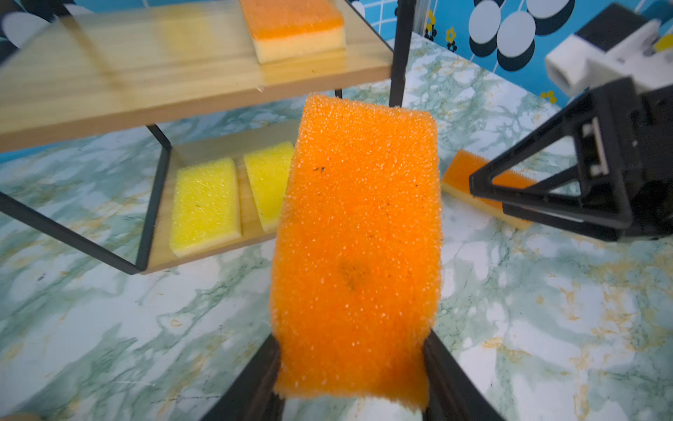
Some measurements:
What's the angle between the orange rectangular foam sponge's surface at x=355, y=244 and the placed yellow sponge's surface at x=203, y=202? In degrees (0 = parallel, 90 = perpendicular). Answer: 14 deg
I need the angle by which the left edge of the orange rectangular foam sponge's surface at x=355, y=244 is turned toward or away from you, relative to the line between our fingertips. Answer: 2 deg toward me
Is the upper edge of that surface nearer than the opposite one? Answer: Nope
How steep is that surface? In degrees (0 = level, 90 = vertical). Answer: 14 deg
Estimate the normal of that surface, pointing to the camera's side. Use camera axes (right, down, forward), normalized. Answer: (-0.01, -0.36, -0.93)
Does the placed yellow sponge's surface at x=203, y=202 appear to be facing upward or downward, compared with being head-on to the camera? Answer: Upward
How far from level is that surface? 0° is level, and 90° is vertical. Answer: 0 deg
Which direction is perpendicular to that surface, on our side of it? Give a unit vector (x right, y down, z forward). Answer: (-0.06, -0.56, -0.82)
